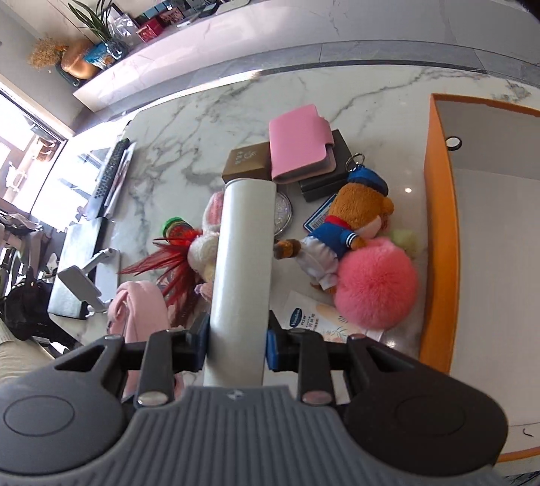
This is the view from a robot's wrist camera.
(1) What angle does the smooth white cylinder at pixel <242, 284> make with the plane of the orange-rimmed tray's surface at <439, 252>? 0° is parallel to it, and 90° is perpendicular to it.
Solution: 8 degrees
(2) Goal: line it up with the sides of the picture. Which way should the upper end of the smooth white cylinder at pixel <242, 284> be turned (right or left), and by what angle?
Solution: turn it 4 degrees left
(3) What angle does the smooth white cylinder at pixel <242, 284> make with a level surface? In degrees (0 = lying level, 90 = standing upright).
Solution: 5 degrees
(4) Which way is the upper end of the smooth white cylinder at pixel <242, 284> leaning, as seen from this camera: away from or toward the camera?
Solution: away from the camera
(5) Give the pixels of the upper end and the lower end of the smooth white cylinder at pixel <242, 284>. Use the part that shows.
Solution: <250, 178> and <234, 389>
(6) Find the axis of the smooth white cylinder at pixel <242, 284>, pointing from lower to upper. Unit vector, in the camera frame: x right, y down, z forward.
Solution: x=0.04, y=-0.95, z=0.32
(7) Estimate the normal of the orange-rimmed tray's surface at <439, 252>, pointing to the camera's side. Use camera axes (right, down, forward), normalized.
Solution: x=-0.92, y=-0.06, z=0.39
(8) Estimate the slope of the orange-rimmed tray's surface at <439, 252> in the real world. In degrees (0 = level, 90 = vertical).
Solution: 89 degrees
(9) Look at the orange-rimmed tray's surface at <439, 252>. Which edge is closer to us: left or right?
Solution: the right edge
